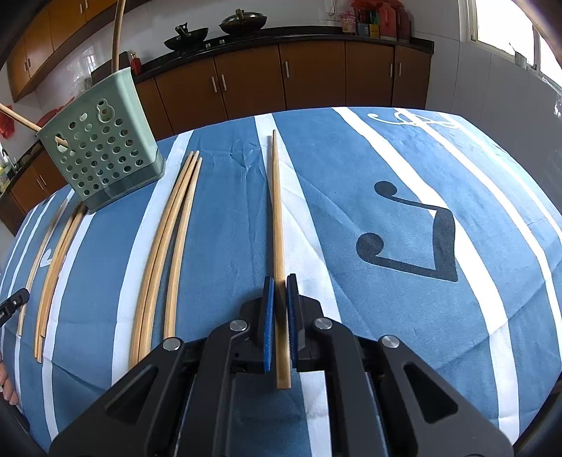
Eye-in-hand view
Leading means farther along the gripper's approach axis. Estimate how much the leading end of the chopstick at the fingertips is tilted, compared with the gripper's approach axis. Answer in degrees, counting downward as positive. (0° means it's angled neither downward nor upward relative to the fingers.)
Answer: -34
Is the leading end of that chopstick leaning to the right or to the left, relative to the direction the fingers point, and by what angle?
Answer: left by 3°
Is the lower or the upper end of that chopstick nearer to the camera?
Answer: lower
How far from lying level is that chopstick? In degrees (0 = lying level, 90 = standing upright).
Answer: 1°
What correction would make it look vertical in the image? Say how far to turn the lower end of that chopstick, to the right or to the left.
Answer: turn it left by 2°
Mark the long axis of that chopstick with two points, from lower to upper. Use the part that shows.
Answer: (284, 389) and (274, 130)
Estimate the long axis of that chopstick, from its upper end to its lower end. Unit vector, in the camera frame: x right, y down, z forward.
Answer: x=0.04, y=0.75, z=-0.66
